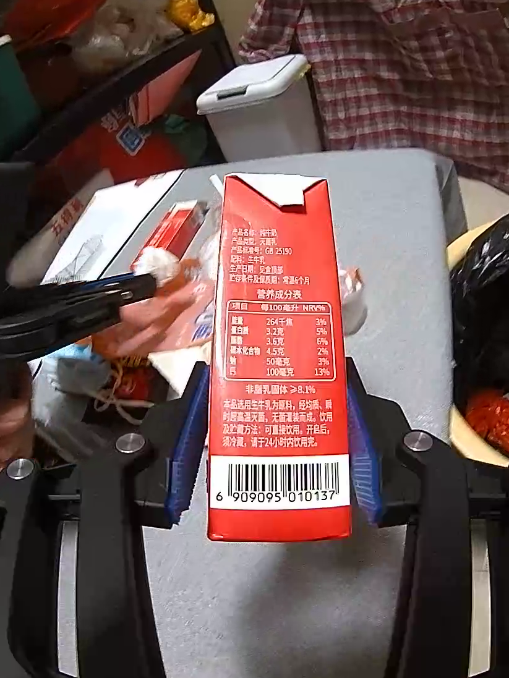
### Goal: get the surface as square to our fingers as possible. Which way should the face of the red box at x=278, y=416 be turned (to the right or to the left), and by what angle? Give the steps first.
Normal (right, down, forward): (0.05, -0.31, -0.95)
Fingers: (0.04, -0.40, 0.91)
Result: turn it to the left by 7°

